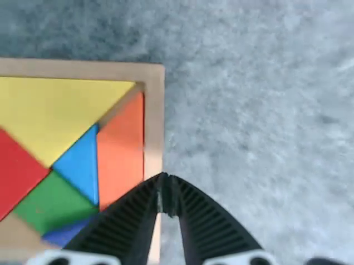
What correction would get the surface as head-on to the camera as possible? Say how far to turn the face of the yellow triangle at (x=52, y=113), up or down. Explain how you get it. Normal (right, down, forward): [0.01, 0.20, -0.98]
Result: Turn it 8 degrees up
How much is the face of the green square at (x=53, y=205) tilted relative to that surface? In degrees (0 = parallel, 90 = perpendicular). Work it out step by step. Normal (right, down, forward): [-0.01, 0.20, -0.98]
Other normal: [0.01, 0.20, -0.98]
Result: 1 degree
